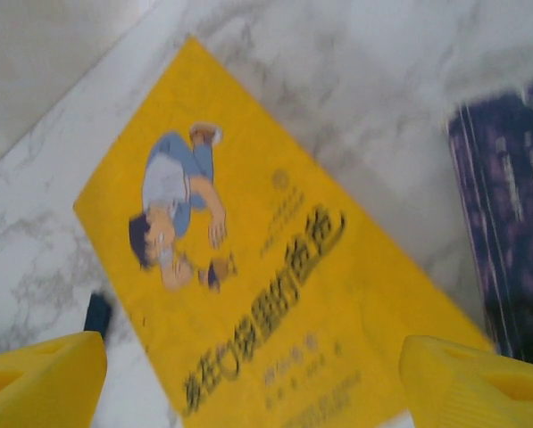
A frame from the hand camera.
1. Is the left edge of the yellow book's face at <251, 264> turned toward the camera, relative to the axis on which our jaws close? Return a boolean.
False
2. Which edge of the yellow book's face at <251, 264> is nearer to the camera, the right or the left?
Right
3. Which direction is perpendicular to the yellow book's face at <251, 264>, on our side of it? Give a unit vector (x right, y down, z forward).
(-0.47, -0.11, -0.87)
